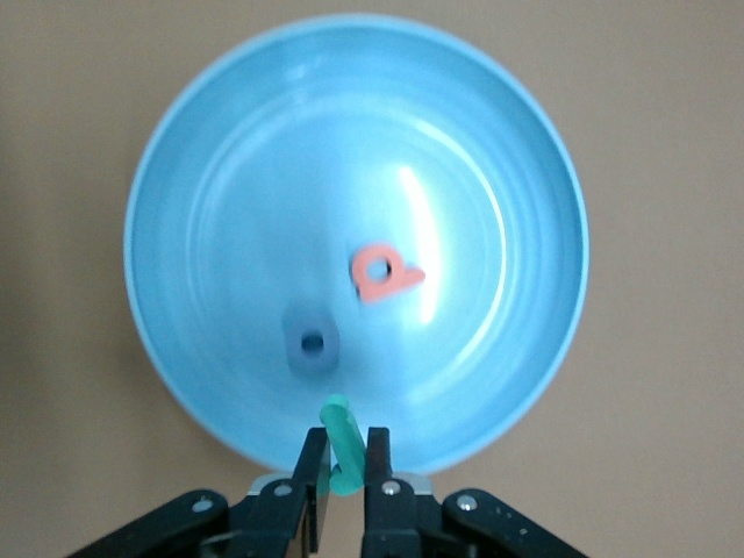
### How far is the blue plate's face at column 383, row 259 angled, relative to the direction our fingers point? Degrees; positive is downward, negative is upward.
1

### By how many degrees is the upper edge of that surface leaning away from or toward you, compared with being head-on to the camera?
3 degrees toward

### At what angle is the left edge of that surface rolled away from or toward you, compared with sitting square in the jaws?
4 degrees toward

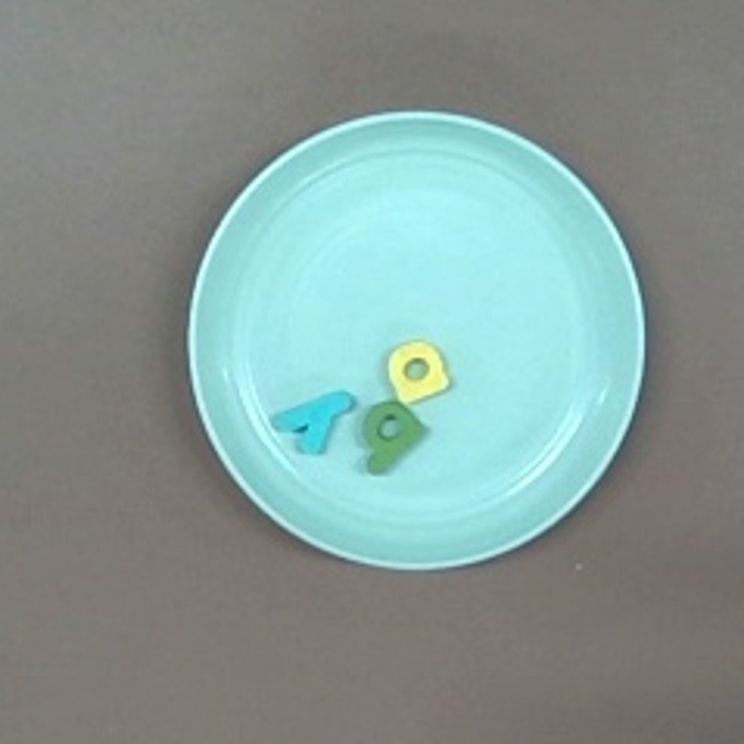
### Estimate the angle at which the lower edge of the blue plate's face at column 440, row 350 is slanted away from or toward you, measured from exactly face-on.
5 degrees away

